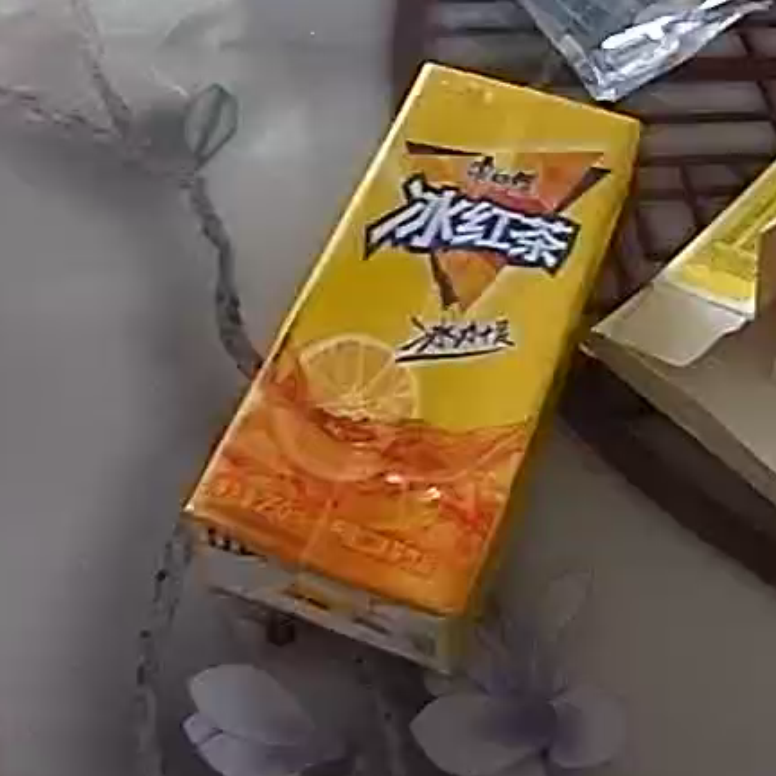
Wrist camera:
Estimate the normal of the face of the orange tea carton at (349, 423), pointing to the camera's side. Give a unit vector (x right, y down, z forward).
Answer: (-0.02, -0.50, -0.87)
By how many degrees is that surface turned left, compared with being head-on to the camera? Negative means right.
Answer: 3
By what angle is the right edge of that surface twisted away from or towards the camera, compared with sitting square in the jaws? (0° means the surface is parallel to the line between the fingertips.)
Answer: 1° towards the camera
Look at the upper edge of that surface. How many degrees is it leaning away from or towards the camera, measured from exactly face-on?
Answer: 28° away from the camera
